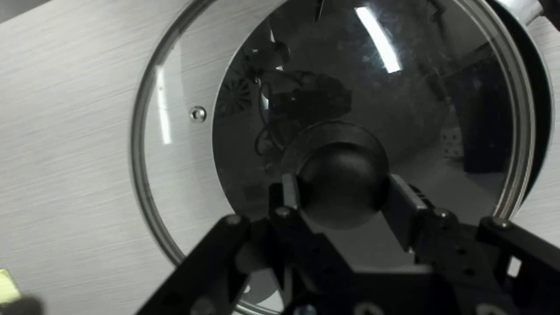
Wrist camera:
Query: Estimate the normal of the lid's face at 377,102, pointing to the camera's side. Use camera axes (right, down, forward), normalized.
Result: x=-0.06, y=0.22, z=-0.97
